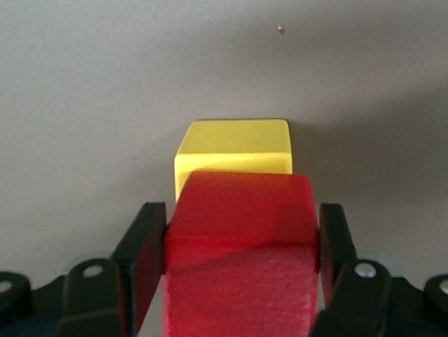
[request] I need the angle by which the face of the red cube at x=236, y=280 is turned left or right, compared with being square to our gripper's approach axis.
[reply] left by 1°
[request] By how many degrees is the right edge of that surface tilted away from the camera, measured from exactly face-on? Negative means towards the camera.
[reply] -6
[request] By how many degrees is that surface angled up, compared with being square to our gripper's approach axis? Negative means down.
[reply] -2
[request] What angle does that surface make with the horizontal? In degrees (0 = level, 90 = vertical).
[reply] 3°
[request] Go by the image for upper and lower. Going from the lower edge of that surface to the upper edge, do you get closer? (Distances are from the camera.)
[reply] yes
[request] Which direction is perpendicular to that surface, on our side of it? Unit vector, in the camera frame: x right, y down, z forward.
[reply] x=-0.12, y=0.36, z=-0.93
